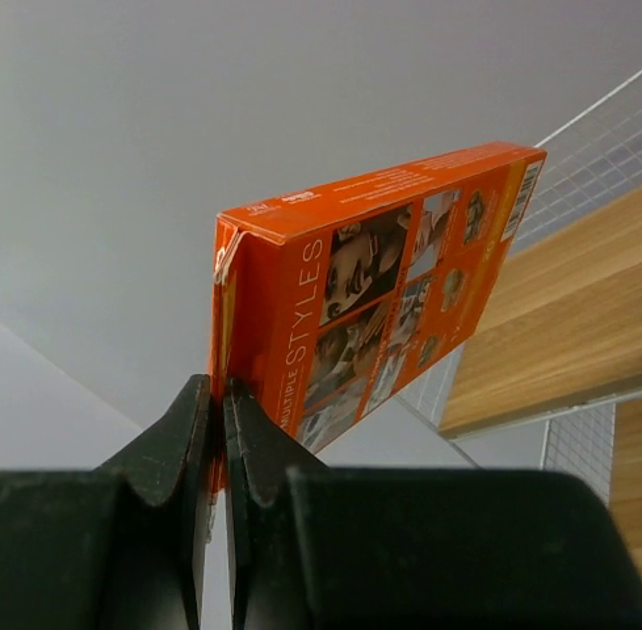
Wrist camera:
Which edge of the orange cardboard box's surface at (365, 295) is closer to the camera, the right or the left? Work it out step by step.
Normal (right, down, forward): [0.77, 0.42, -0.47]
Result: The left edge
